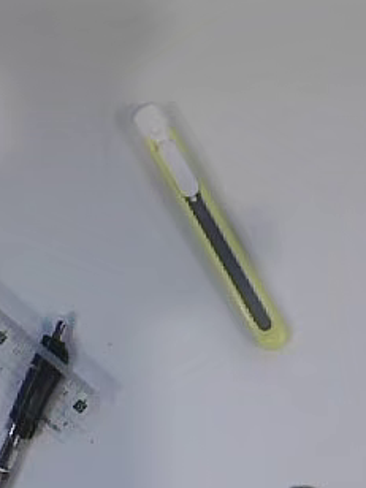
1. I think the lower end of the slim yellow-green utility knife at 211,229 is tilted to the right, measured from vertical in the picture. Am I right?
Yes.
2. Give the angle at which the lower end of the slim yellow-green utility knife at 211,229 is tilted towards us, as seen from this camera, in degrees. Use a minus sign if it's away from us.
7
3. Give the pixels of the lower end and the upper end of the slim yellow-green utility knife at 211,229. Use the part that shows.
278,348 and 141,106
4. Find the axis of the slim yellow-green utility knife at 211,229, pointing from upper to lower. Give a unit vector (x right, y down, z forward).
x=0.49, y=0.86, z=-0.12
